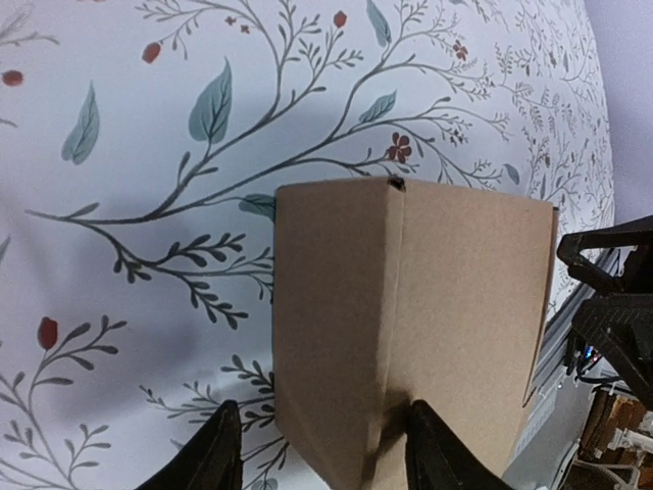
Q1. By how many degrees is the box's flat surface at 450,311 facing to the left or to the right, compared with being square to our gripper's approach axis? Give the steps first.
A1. Normal (right, down, forward): (0.52, 0.12, -0.84)
Fingers: (0.00, -0.43, 0.90)
Result: 33 deg right.

